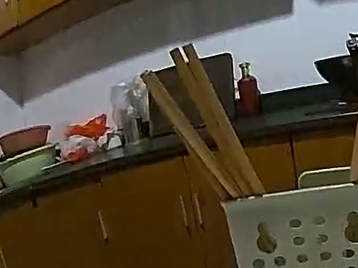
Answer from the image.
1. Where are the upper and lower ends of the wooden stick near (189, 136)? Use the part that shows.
(145, 71) and (235, 200)
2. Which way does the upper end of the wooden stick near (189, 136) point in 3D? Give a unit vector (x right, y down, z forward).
x=-0.58, y=-0.80, z=-0.16
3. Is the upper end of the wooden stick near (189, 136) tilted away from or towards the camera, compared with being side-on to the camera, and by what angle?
Towards by 10 degrees.
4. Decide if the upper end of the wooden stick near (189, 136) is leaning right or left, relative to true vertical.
Left.
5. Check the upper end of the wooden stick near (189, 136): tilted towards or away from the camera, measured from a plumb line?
Towards.
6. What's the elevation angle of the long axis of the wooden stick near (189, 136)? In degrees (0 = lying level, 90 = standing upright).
64 degrees.
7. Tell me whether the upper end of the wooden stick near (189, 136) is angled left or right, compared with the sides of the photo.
Left.
